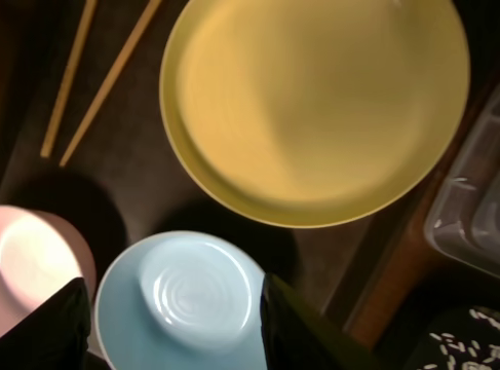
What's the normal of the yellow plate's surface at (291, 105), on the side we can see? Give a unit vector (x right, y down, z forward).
[0.05, 0.06, -1.00]
